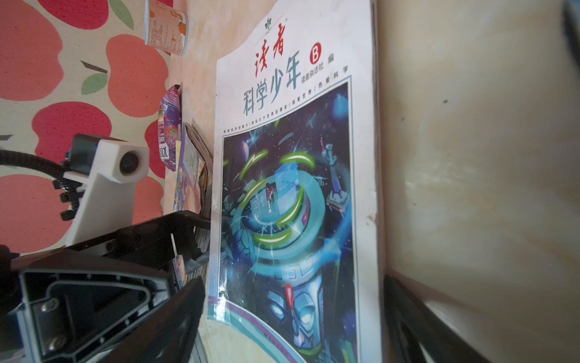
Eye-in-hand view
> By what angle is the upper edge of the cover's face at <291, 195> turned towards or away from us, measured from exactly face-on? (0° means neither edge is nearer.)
0°
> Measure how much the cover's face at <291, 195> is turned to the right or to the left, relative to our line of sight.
48° left
